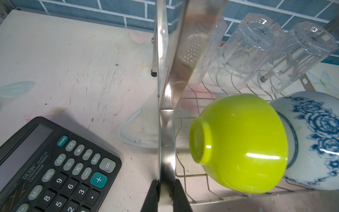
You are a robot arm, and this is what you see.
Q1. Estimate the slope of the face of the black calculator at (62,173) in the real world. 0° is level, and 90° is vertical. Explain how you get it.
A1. Normal (right, down, forward): [0.29, -0.38, -0.88]
Up: [0.18, -0.45, -0.87]
Result: 8 degrees

